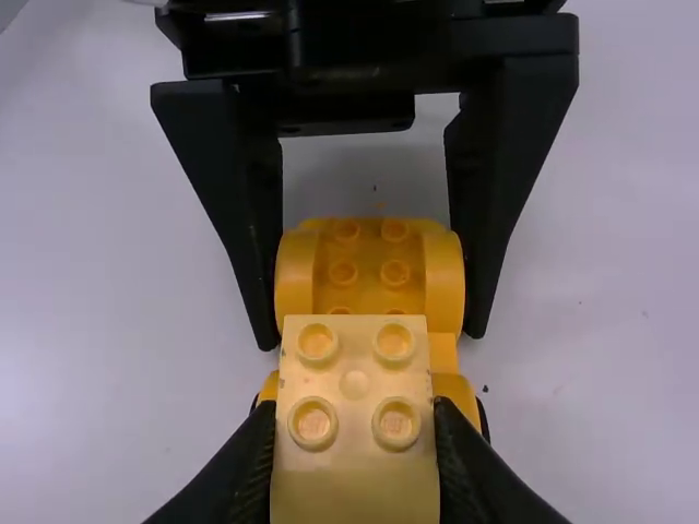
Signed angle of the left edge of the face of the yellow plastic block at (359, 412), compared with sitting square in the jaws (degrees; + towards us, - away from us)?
-2
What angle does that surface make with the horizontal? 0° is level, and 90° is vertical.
1 degree
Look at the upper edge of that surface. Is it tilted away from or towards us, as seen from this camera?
away
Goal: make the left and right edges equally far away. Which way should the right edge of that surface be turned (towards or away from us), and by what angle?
turn it 2 degrees away from us
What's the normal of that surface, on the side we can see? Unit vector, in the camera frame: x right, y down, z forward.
(-0.05, -0.52, -0.85)
